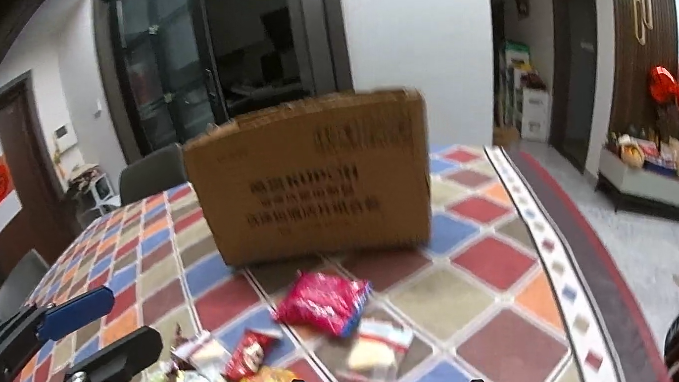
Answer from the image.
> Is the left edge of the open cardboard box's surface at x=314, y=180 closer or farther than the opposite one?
farther
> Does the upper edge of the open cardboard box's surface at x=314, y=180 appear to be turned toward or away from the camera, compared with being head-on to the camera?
toward
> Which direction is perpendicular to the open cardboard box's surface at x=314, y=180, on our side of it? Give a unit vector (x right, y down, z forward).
(-0.12, 0.40, -0.91)
